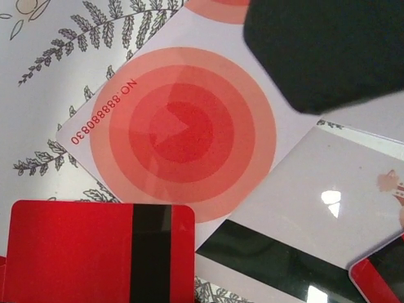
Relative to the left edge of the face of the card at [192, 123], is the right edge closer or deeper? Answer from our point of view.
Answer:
deeper
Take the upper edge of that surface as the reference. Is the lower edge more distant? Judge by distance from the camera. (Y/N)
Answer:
N
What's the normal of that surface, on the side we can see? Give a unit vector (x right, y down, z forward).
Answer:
[0.17, -0.26, -0.95]
